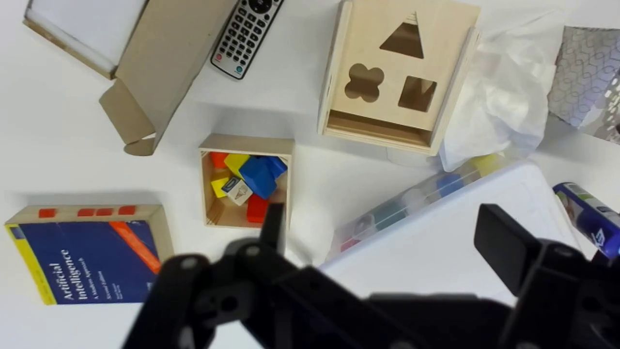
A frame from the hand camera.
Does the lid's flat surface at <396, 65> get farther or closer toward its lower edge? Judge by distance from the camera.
farther
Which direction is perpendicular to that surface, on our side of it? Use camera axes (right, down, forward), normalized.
x=0.01, y=0.41, z=-0.91
